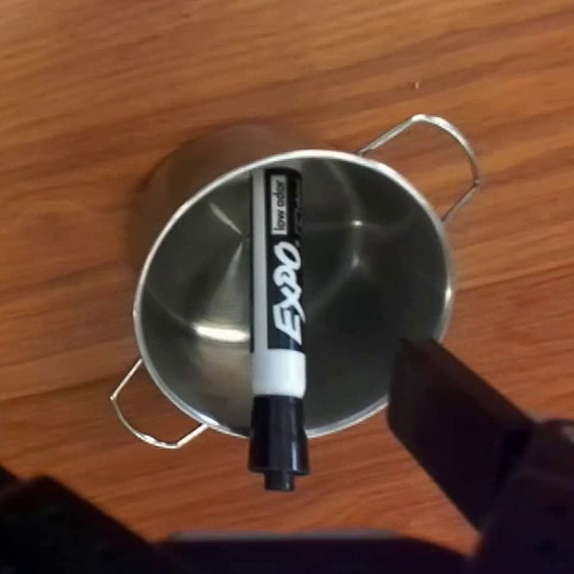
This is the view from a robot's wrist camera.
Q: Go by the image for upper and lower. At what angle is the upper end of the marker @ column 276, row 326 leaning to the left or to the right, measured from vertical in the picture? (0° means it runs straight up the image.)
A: 0°
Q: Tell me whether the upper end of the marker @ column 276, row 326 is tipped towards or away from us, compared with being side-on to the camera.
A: Away from us
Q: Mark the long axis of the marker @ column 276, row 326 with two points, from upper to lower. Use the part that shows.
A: column 275, row 168 and column 278, row 489
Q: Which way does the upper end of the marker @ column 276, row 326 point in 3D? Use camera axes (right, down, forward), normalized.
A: [-0.01, -0.91, 0.41]
